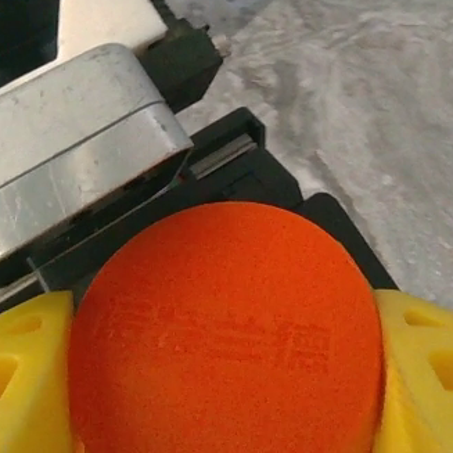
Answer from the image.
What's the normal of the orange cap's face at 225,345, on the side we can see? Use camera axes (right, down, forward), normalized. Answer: [-0.04, -0.46, -0.89]
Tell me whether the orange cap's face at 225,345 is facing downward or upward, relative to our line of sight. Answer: Upward
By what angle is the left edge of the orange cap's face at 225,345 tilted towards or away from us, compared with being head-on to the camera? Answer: 3° away from us
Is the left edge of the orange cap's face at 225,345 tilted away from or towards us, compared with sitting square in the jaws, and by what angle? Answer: 2° away from us
